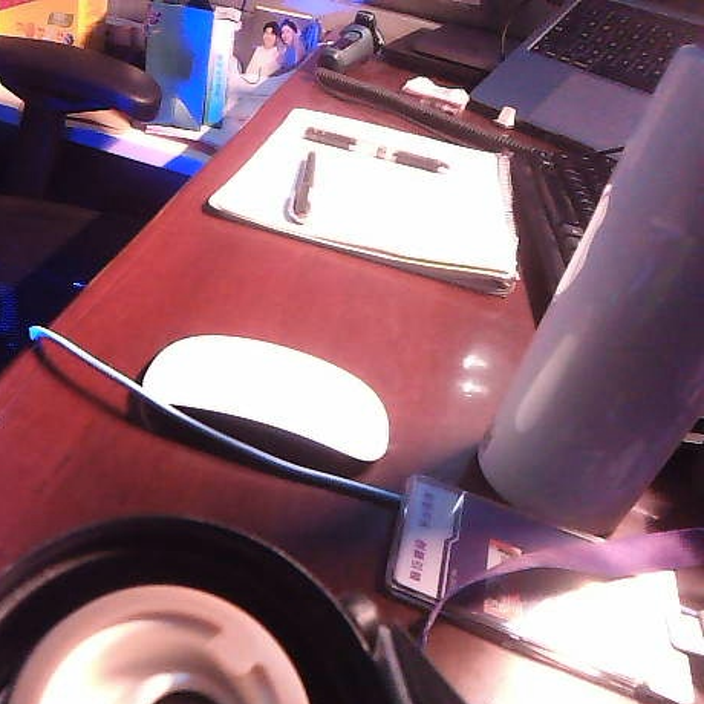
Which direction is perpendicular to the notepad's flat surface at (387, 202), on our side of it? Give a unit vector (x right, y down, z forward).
x=0.25, y=-0.81, z=-0.53
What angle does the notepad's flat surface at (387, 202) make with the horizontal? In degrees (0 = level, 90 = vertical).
1 degree
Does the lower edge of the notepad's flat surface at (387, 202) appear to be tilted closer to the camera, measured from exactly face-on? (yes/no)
yes
